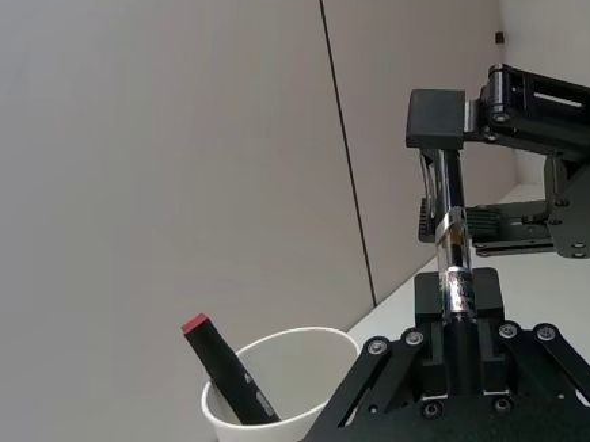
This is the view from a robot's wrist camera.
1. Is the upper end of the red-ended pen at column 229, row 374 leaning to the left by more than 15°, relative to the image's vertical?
Yes.
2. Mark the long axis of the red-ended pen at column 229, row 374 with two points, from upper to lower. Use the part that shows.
column 192, row 318 and column 266, row 431
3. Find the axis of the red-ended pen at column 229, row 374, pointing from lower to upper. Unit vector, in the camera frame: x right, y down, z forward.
[-0.56, -0.83, 0.03]
